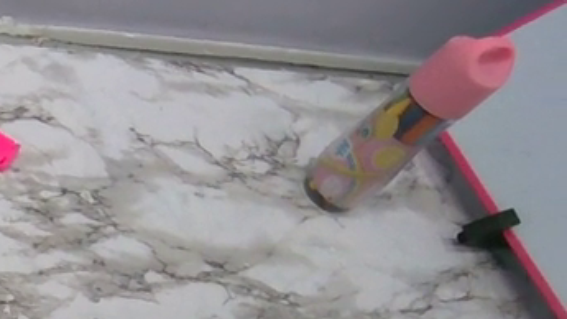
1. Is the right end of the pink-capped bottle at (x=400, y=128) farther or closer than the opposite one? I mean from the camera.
closer
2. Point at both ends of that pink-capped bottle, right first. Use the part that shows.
(x=504, y=36) and (x=315, y=204)
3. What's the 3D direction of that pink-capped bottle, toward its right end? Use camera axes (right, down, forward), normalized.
[0.56, -0.63, -0.53]
